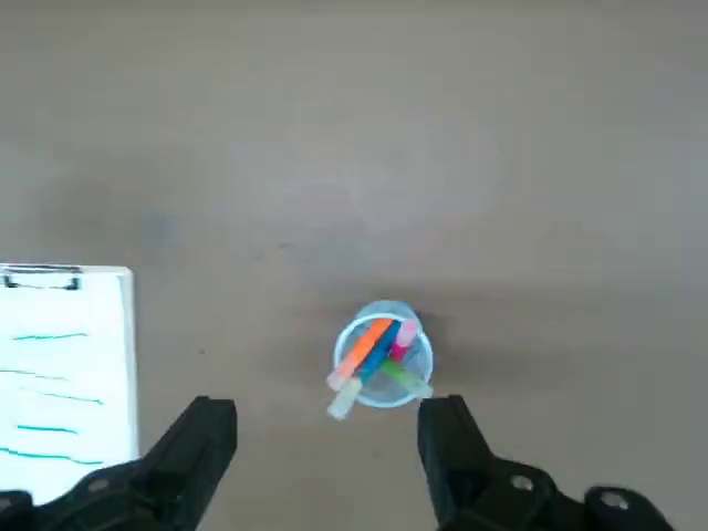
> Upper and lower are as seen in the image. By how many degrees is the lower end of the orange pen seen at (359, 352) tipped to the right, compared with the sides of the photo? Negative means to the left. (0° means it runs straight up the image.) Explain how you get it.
Ends: lower (331, 388); upper (387, 316)
Result: -38
